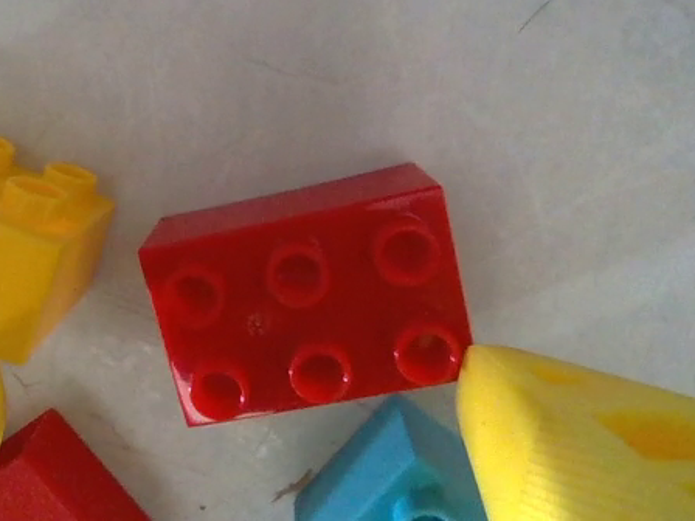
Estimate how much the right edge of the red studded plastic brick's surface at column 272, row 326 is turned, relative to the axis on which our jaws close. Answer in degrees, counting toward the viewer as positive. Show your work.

Normal (right, down, forward): x=0.11, y=0.28, z=-0.95
Line between the fingertips: x=0.98, y=-0.03, z=0.19
Result: 5

